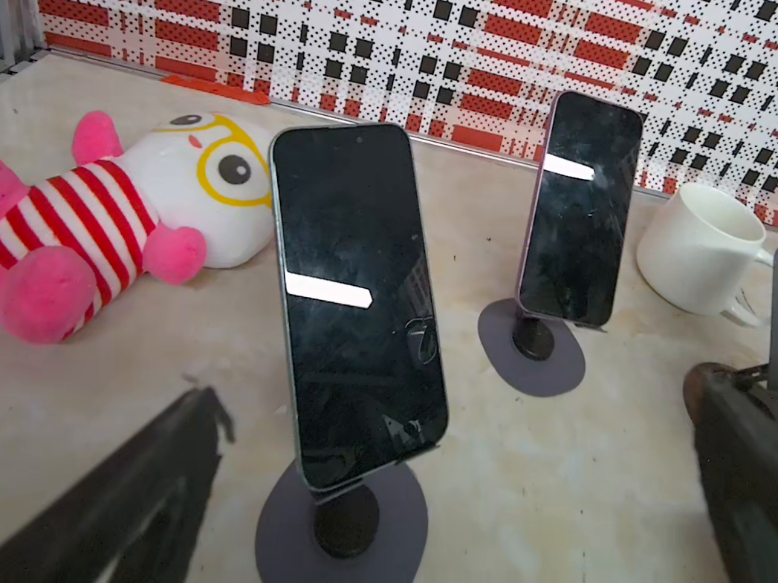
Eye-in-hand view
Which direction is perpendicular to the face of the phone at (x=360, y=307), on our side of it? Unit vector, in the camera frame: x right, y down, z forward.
x=0.36, y=0.03, z=-0.93
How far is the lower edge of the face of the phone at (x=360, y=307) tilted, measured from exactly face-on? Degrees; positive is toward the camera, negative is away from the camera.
-3
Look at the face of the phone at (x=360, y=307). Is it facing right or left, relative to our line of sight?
right
